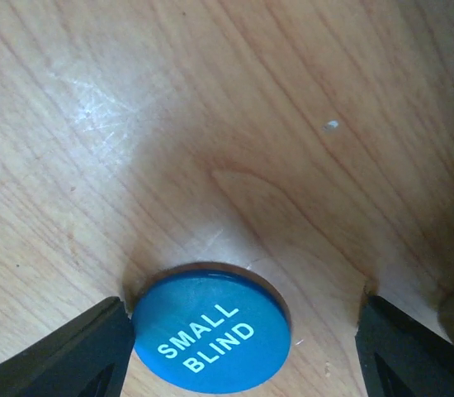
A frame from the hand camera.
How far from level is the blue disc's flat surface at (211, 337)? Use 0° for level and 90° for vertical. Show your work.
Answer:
Normal (right, down, forward): (-0.08, 0.38, -0.92)
Up: (-0.08, 0.41, -0.91)
Result: 2°
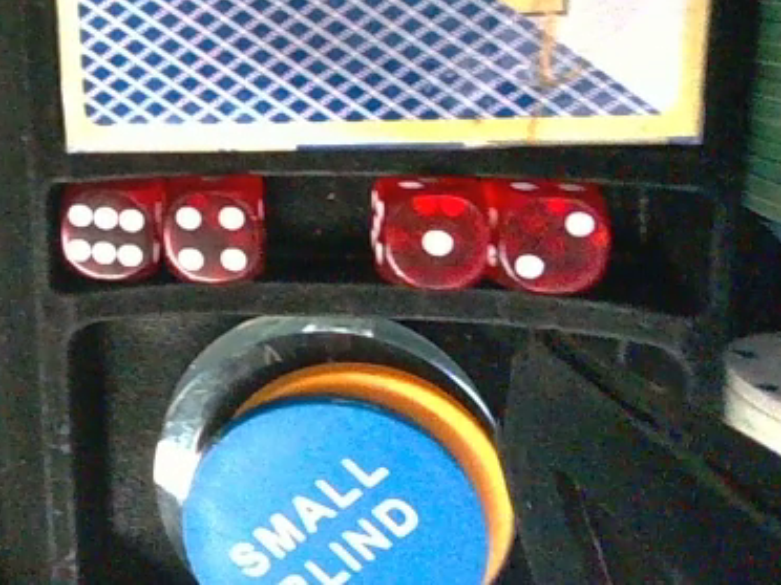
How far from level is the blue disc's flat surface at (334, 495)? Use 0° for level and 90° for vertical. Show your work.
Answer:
Normal (right, down, forward): (0.12, 0.38, -0.92)
Up: (0.14, 0.44, -0.89)
Result: 4°
